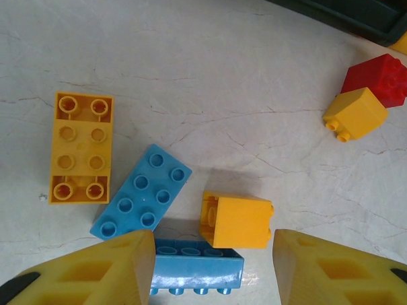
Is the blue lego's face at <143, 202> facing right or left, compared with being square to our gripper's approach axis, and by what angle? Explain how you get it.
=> Normal (right, down, forward): x=0.34, y=-0.05, z=-0.94
Fingers: x=0.02, y=-0.47, z=0.88
Result: 25 degrees right
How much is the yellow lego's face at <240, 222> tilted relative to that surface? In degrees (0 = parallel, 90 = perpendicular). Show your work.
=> Normal (right, down, forward): x=0.30, y=-0.01, z=-0.96
Other normal: x=0.34, y=-0.05, z=-0.94
Result: 3 degrees
